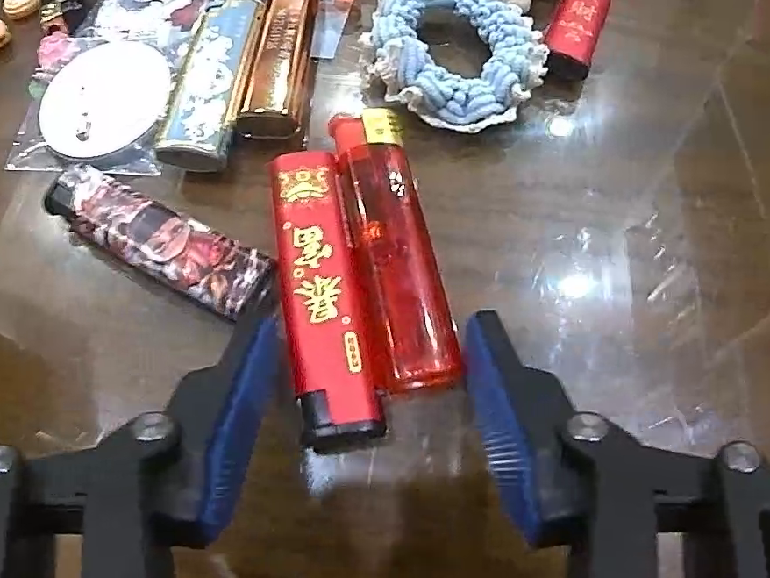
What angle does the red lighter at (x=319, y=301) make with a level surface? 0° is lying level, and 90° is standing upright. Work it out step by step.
Ends: upper (x=298, y=152); lower (x=343, y=449)
Axis, lower to upper (right, down, forward): x=-0.19, y=-0.92, z=0.35
Up: x=0.00, y=-0.40, z=-0.92
Result: 2 deg
